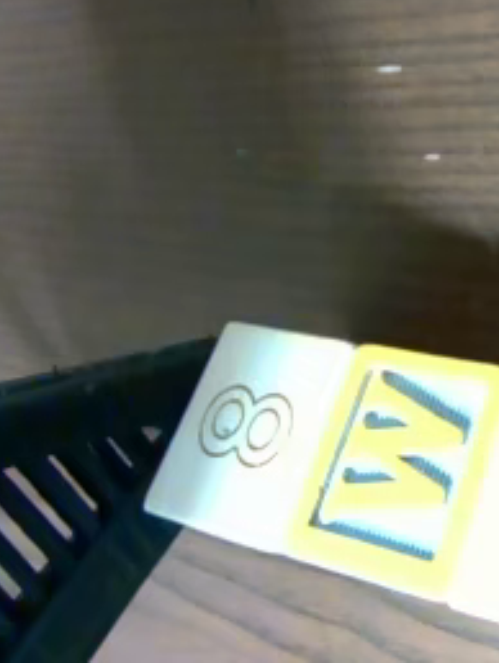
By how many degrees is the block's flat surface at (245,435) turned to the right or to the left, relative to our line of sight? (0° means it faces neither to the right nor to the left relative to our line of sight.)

Left by 50°.

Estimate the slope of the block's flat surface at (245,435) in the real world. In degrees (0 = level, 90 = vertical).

24°.

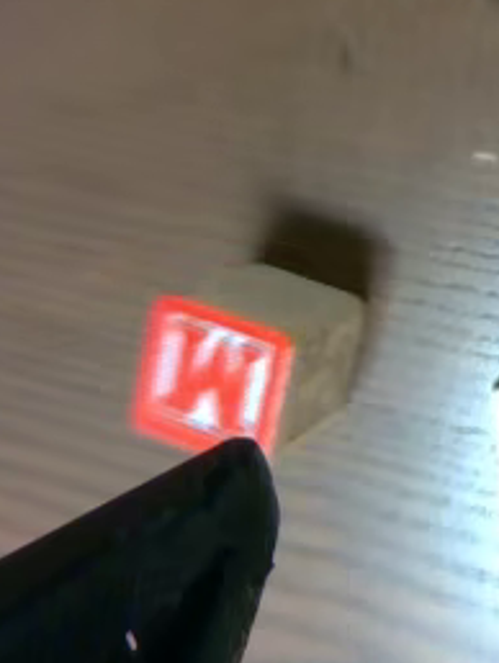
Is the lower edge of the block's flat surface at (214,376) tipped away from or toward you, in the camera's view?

Away.

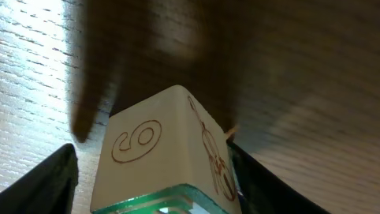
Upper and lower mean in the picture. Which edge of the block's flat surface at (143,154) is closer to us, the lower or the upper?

Lower.

